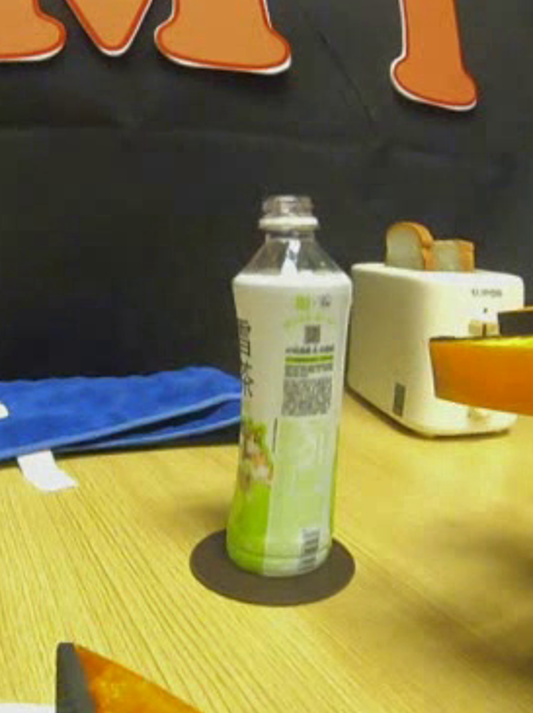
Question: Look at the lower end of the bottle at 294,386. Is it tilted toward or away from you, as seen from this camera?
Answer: away

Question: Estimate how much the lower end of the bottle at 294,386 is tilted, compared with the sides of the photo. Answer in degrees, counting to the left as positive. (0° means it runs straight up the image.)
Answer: 3

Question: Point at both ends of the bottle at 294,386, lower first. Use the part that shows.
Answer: 272,576 and 291,196

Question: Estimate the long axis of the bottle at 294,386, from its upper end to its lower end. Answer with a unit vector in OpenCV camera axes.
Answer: [-0.02, 0.96, 0.27]

